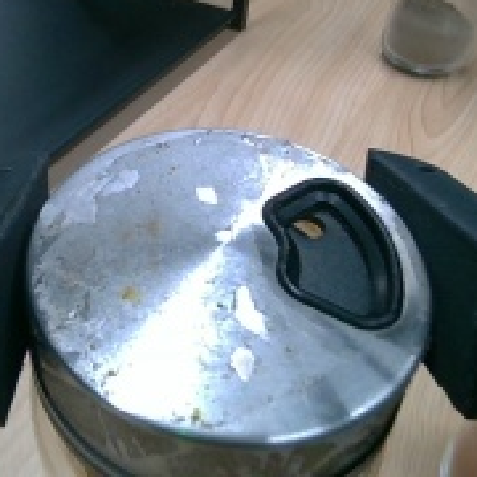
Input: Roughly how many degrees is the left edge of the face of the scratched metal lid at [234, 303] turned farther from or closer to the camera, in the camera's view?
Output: 6 degrees closer
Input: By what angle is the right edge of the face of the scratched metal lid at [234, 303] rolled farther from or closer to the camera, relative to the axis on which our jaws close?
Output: 1 degree closer
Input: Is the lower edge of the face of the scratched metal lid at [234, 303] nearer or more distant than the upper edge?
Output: Nearer
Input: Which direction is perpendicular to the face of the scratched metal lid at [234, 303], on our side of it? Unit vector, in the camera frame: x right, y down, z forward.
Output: x=0.09, y=-0.65, z=-0.75
